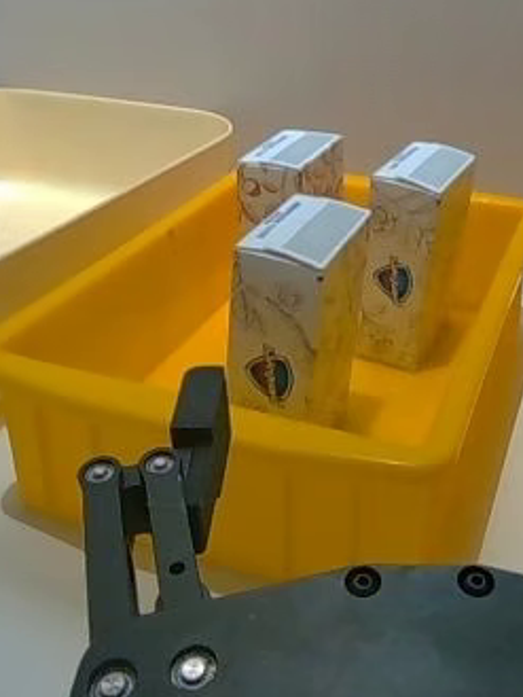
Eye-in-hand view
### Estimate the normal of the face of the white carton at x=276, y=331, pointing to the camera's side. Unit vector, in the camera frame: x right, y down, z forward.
x=-0.43, y=0.46, z=-0.78

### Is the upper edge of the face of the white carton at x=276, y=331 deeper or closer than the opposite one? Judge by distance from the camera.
Closer

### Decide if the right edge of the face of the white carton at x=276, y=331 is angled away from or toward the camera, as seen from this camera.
Toward the camera

